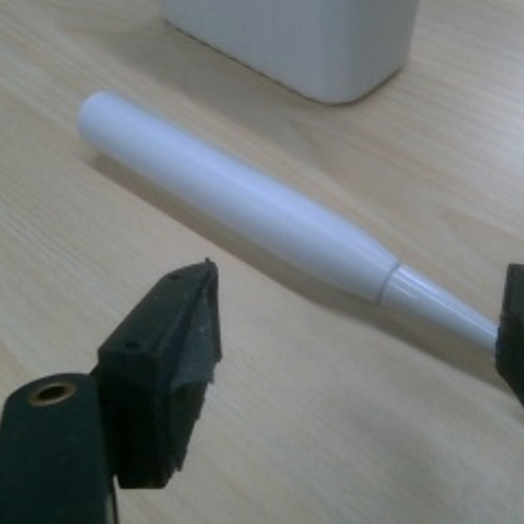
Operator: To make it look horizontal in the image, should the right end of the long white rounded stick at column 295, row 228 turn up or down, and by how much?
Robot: Turn it 29° up.
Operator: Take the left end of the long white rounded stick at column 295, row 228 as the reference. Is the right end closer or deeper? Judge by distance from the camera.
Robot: Closer.
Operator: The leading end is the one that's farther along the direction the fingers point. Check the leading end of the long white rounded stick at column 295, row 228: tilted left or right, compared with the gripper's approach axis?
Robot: Left.
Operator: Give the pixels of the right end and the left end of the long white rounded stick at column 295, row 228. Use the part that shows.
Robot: column 498, row 340 and column 80, row 109
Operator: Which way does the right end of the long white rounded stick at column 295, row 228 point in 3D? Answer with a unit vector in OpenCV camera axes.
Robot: (0.80, 0.47, -0.37)
